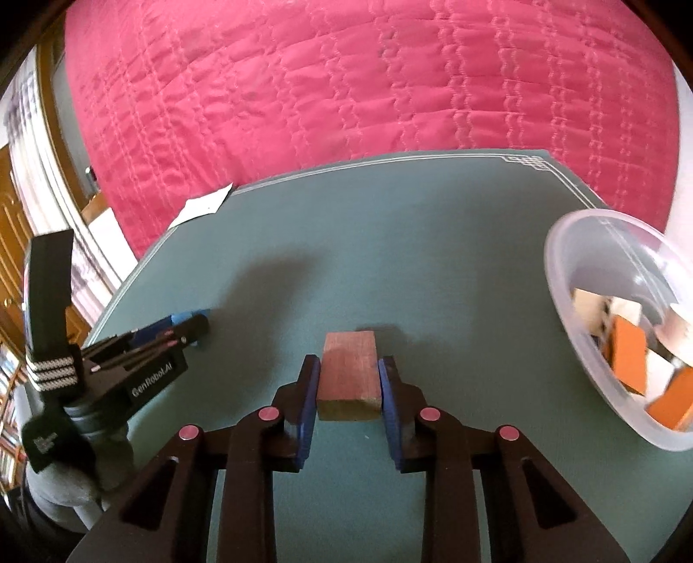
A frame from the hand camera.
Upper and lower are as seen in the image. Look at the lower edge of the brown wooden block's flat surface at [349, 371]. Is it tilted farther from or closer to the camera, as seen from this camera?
Closer.
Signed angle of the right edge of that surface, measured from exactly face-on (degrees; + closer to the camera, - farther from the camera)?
6
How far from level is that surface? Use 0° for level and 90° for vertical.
22°.
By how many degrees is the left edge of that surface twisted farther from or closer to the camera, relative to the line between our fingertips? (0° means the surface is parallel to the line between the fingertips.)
Farther by 4°.
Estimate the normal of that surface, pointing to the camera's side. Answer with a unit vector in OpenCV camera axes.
x=-0.07, y=-0.92, z=-0.38
